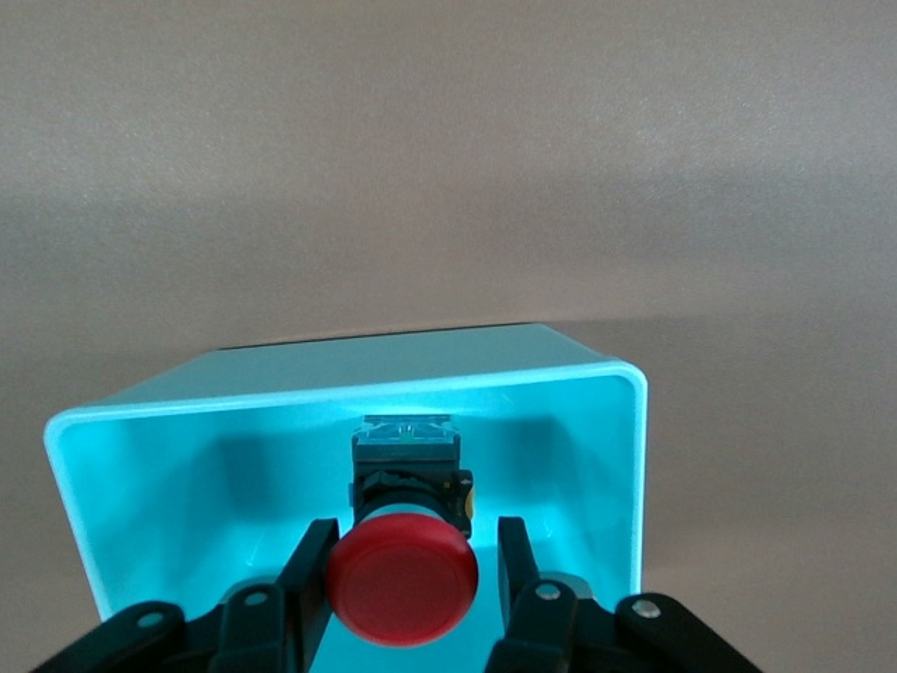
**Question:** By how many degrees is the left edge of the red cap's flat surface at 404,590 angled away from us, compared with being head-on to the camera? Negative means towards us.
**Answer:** 0

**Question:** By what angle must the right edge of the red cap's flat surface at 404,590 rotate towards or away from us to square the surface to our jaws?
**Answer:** Turn it 4° towards us

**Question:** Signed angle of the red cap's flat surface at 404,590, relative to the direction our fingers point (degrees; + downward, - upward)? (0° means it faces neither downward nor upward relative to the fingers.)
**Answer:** 9

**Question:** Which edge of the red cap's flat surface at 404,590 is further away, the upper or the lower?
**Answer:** The lower edge

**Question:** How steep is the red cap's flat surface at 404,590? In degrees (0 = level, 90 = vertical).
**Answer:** 2°

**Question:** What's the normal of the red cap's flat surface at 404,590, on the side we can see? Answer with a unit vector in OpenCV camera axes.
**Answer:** [0.07, 0.23, -0.97]

